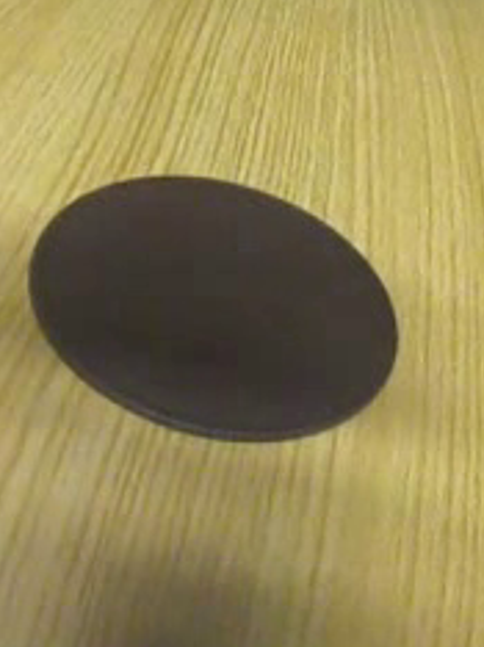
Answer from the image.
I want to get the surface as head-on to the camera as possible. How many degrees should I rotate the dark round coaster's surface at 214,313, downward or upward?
turn it down by 42 deg

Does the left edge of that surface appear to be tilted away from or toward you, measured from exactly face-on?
toward

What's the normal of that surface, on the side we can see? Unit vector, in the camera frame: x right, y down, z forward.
(0.26, -0.64, -0.73)

